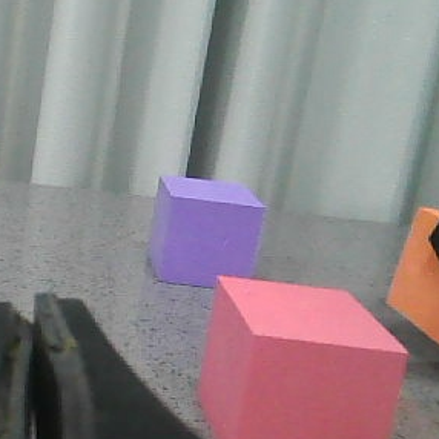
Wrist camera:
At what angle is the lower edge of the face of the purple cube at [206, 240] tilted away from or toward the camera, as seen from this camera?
19° away
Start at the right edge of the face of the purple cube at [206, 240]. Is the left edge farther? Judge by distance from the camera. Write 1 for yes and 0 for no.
0
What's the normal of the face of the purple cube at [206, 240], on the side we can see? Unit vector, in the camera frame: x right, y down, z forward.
(0.22, 0.30, -0.93)
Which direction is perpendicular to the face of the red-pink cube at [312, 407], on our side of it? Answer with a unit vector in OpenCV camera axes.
(0.19, 0.29, -0.94)
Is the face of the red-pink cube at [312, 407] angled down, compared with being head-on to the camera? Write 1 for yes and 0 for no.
1
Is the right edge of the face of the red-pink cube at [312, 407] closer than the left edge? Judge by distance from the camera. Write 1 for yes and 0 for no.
0
